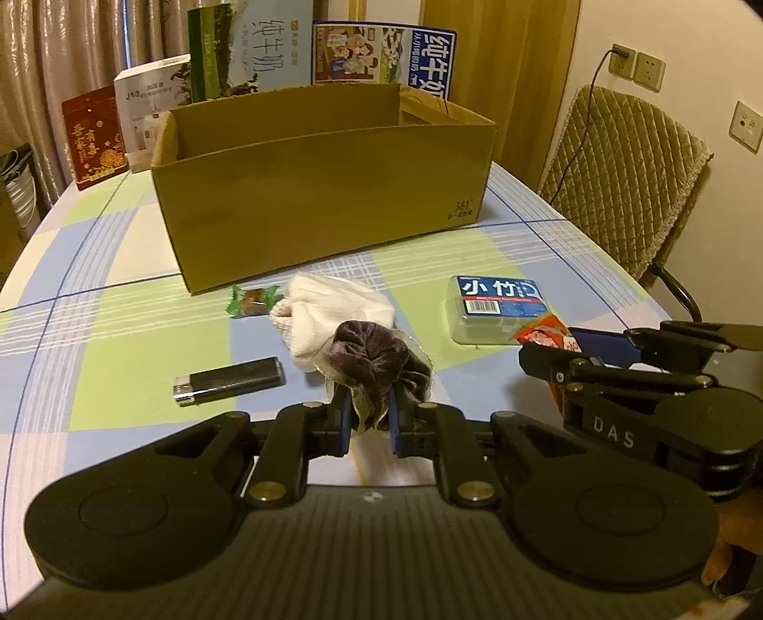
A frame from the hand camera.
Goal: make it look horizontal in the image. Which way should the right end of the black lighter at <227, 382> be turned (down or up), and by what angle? Turn it 14° down
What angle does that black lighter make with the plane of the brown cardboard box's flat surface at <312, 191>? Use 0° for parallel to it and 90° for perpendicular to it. 3°
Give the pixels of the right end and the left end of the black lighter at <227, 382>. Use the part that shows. <282, 368> and <173, 394>
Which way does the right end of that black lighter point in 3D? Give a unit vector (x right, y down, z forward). [0.91, -0.22, 0.35]
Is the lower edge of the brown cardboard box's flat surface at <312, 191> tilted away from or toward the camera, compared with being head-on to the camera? Away
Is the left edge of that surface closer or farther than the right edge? Closer
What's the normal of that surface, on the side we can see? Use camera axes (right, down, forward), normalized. [0.46, 0.68, -0.58]
